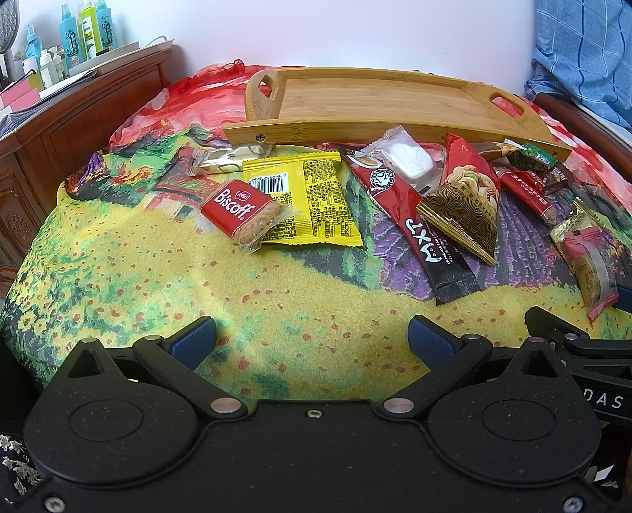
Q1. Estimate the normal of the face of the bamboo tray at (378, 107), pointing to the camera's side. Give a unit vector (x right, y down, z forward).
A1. [-0.01, -0.69, -0.72]

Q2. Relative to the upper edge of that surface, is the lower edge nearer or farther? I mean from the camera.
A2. nearer

